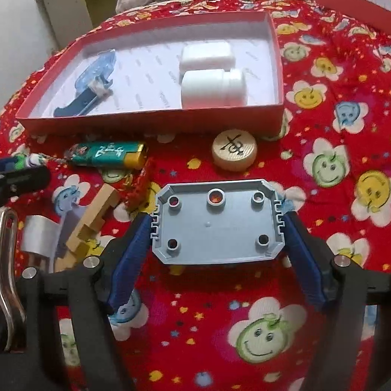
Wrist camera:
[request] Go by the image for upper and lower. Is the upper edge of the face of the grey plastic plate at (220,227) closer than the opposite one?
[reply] no
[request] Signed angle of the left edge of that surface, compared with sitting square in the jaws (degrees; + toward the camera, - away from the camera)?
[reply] -2
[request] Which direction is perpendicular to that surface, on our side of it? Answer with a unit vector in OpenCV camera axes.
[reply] [-0.12, -0.42, -0.90]
